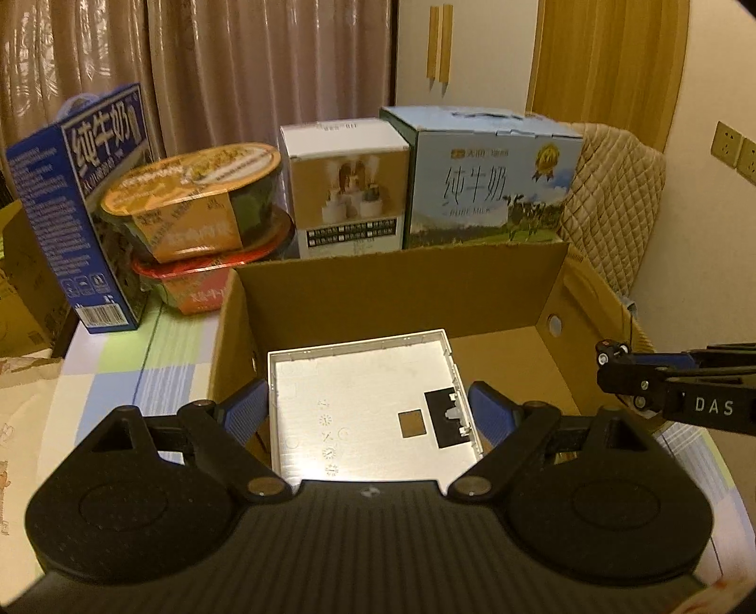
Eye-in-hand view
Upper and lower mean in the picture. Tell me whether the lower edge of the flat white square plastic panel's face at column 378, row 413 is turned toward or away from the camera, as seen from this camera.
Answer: toward the camera
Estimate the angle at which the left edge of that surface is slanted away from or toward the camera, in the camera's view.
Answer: 2 deg away from the camera
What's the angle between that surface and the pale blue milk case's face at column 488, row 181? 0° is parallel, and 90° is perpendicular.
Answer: 82 deg
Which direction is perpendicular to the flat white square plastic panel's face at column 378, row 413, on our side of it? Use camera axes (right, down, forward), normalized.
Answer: [-0.04, -0.59, -0.81]
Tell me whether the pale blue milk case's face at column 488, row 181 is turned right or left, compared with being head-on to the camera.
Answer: right
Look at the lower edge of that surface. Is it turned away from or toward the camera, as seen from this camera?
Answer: away from the camera
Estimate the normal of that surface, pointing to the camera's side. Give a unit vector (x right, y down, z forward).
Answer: [0.32, 0.67, -0.67]
